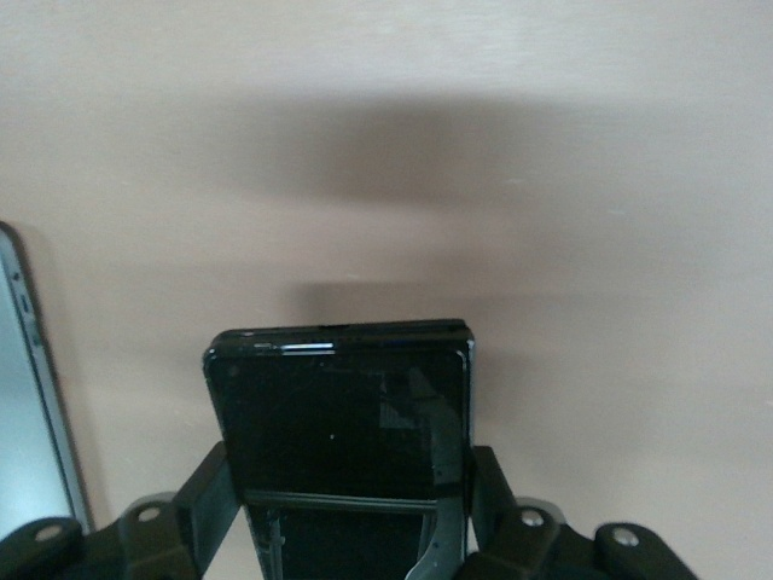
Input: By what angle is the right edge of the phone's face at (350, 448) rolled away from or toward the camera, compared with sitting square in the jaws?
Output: Toward the camera by 3°.
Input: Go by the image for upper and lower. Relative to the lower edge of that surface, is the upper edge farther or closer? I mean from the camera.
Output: Closer.
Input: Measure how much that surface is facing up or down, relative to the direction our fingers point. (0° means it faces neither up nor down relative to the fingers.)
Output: Down by 16°.
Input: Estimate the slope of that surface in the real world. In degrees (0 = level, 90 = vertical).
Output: 4°.
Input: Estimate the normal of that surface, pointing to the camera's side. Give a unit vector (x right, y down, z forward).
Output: (-0.05, 0.37, -0.93)
